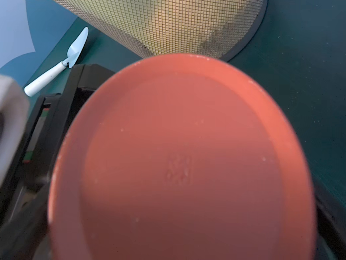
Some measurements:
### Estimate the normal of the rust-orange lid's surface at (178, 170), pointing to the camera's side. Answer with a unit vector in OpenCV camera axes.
[-0.05, -0.13, -0.99]

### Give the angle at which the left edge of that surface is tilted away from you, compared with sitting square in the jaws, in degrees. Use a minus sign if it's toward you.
3

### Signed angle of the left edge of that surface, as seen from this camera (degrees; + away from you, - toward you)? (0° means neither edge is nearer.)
2

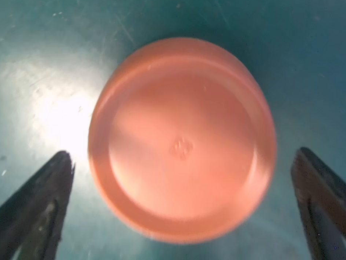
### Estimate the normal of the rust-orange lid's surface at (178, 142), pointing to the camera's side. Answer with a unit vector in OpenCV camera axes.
[-0.04, 0.48, -0.88]

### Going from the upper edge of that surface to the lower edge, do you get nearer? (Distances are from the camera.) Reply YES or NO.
NO

